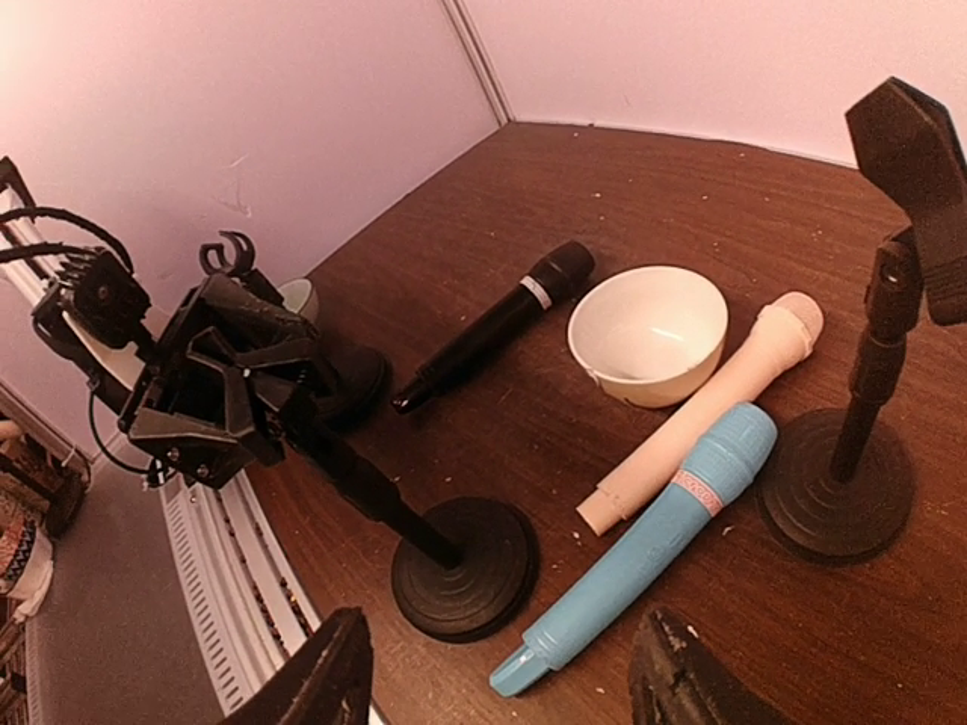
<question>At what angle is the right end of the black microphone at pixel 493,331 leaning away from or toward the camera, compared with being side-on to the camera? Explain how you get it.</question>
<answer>Ends: right 588,252; left 397,410
Axis, left to right (right, down, forward): (0.77, -0.64, 0.07)
Result: Away by 7 deg.</answer>
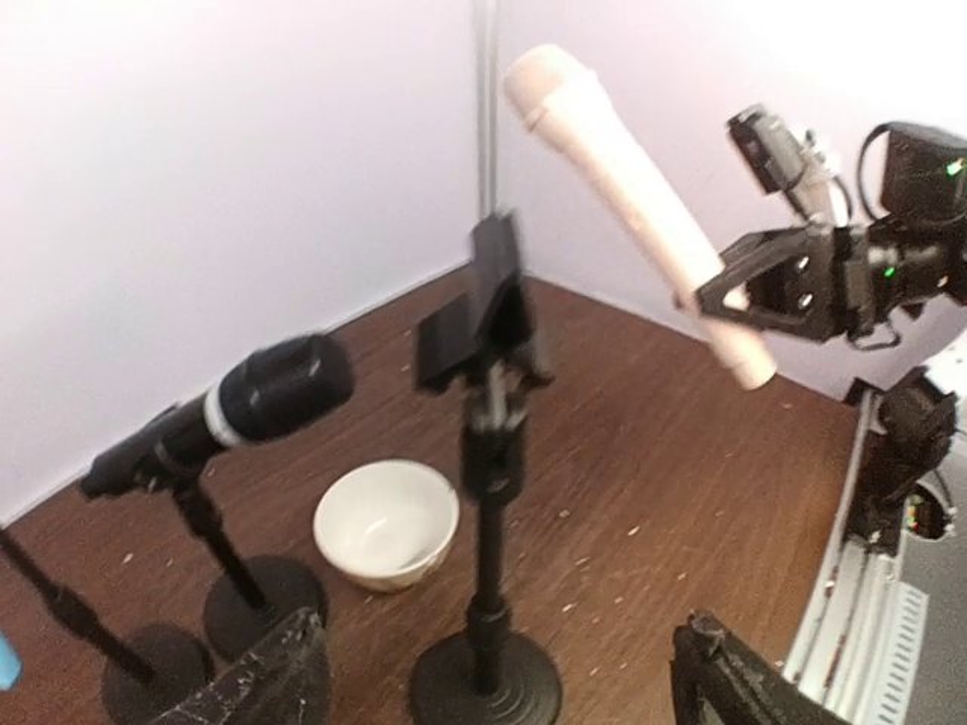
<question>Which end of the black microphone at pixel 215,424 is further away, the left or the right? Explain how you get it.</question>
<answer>Ends: right 348,359; left 83,494
Axis, left to right (right, down, forward): (0.90, -0.37, -0.22)
Result: Left.</answer>
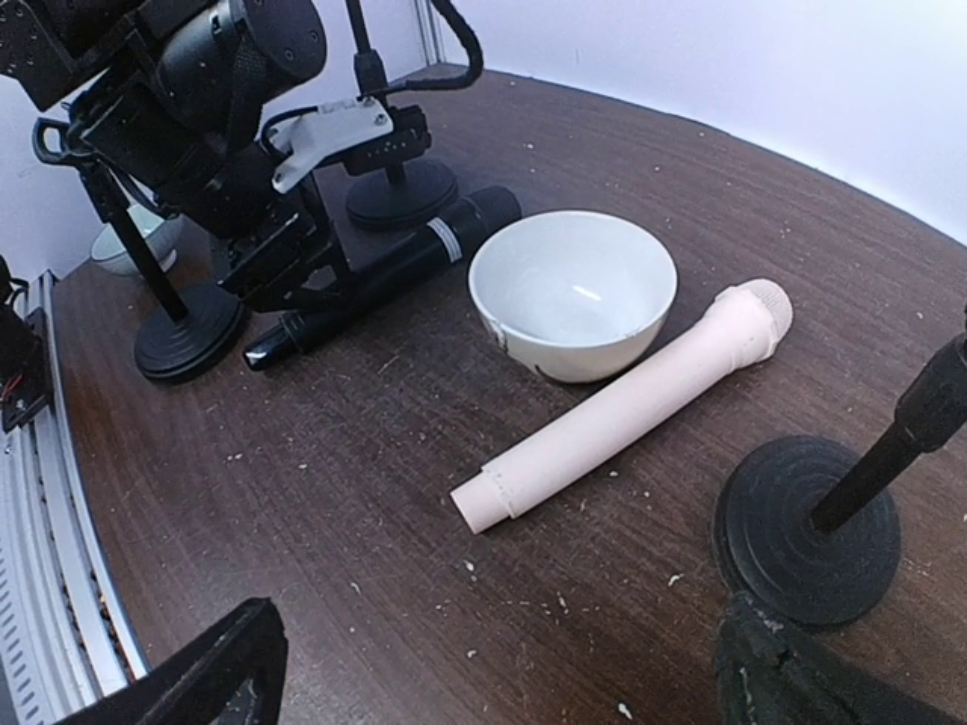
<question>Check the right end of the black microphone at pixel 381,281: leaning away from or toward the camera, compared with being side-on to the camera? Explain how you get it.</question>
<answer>Ends: right 515,197; left 252,371
Axis, left to right (right, down, forward): (0.79, -0.57, 0.23)
Result: Away.</answer>
